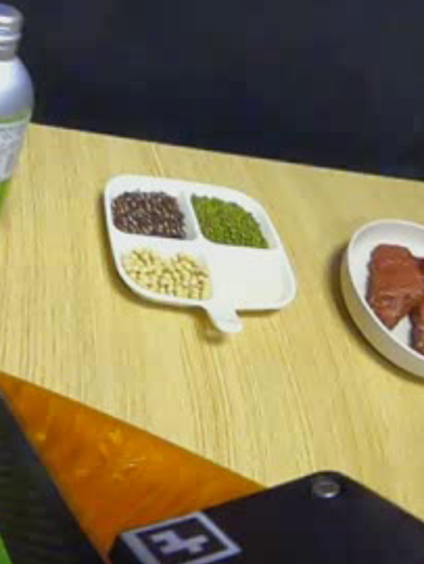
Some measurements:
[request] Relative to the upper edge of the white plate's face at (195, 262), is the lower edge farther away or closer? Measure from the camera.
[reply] closer
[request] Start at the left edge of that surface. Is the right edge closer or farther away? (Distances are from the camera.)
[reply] farther away
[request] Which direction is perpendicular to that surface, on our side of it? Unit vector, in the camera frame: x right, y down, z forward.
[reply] [0.38, -0.67, -0.64]
